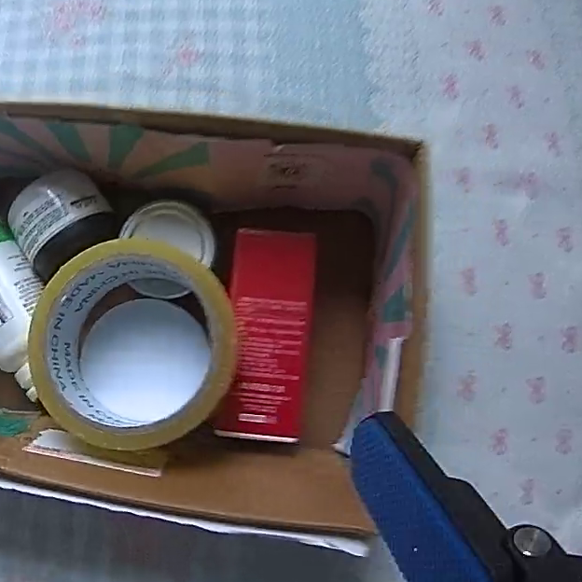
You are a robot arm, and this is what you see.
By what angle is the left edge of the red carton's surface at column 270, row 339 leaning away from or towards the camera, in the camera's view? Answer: 2° towards the camera
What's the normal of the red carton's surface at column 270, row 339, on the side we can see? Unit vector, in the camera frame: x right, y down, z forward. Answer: [0.07, -0.13, -0.99]
